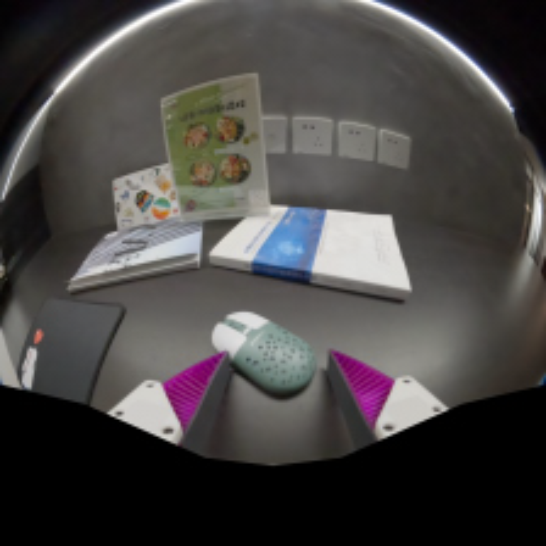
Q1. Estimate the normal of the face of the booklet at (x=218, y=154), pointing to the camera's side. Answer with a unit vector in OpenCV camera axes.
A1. x=-0.09, y=0.59, z=-0.80

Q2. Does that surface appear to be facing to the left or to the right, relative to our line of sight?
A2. To the left.

